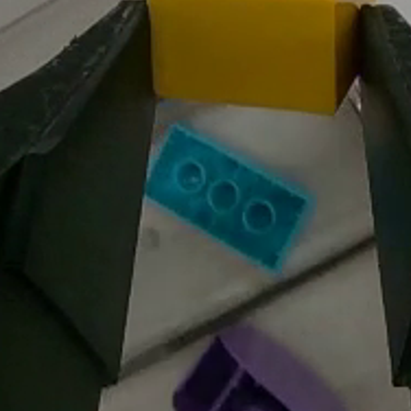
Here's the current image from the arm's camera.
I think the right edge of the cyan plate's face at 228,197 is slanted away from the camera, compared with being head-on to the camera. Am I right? Nope
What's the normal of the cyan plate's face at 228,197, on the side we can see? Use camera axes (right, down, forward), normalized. x=-0.29, y=0.09, z=-0.95
